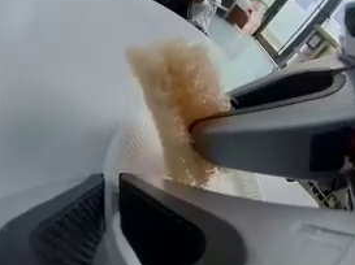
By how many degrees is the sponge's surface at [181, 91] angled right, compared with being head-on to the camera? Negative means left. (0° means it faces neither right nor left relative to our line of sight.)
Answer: 19
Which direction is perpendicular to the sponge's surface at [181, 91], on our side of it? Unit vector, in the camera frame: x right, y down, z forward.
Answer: (0.30, 0.30, -0.91)
